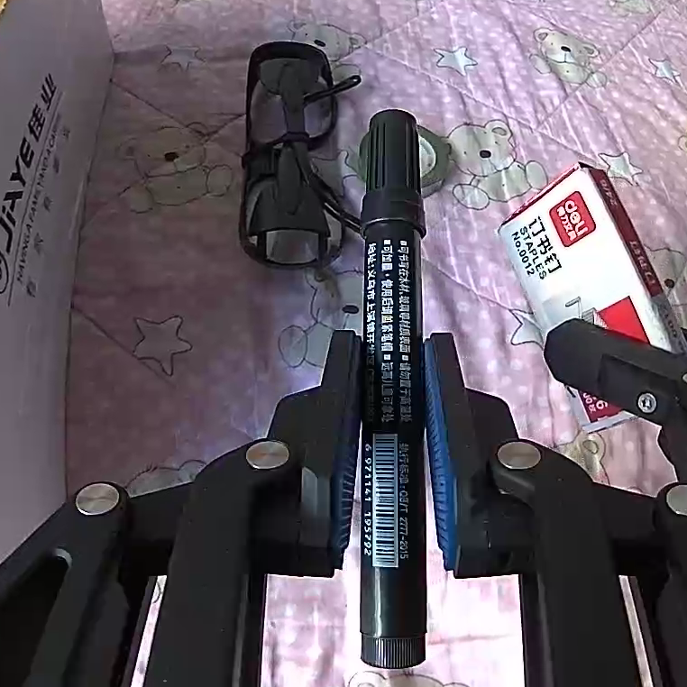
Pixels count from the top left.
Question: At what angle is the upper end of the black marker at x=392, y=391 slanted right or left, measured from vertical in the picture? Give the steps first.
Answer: Ends: upper x=393, y=110; lower x=391, y=667
Result: 0 degrees

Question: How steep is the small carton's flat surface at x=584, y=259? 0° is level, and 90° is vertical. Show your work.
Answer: Normal (right, down, forward): x=-0.79, y=0.19, z=-0.58
Up: x=0.05, y=-0.33, z=-0.94
Result: 63 degrees

